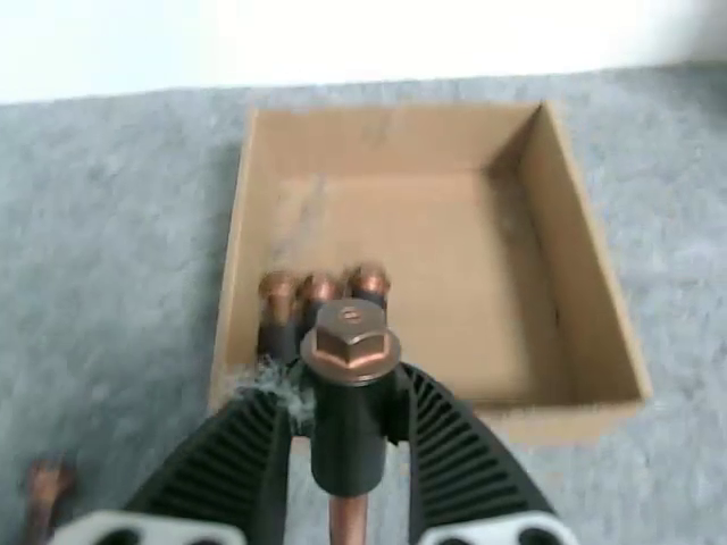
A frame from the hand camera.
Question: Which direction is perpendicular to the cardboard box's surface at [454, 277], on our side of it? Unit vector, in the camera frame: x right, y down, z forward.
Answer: (0.00, -0.58, -0.81)

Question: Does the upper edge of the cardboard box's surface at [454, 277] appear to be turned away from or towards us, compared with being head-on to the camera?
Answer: away

